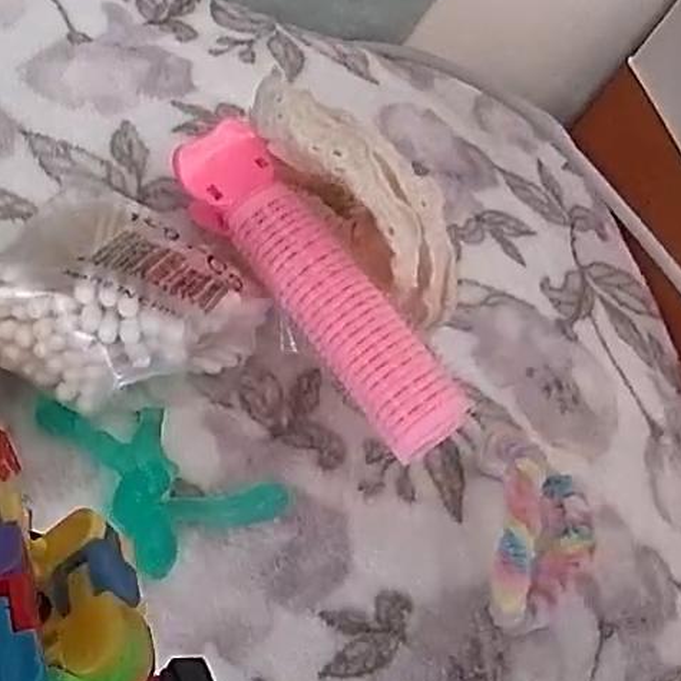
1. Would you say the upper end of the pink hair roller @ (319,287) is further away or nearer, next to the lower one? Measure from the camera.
further away
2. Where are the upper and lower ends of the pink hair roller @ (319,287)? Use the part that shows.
(187,139) and (442,442)
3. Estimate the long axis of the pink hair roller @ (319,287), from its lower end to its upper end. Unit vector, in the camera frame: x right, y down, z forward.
x=-0.60, y=-0.74, z=0.31
